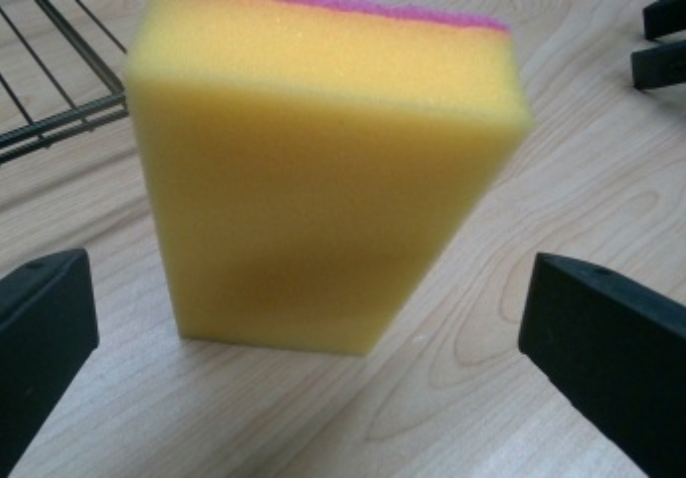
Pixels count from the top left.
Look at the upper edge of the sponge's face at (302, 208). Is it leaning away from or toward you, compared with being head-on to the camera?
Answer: Toward me
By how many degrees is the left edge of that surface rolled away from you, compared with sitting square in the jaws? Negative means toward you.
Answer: 5
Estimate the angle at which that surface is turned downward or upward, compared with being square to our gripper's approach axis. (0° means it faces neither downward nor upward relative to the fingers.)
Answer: Downward by 37°
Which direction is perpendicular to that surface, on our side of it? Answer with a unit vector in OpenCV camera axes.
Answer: x=0.03, y=0.81, z=-0.59
